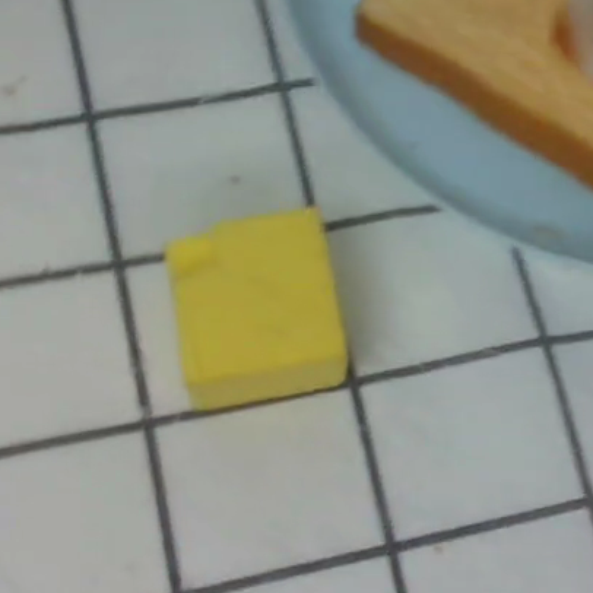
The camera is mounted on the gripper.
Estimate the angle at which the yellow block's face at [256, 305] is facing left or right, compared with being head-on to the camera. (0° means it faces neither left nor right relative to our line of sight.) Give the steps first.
Normal (right, down, forward): [0.00, -0.30, -0.96]
Result: 2° left.

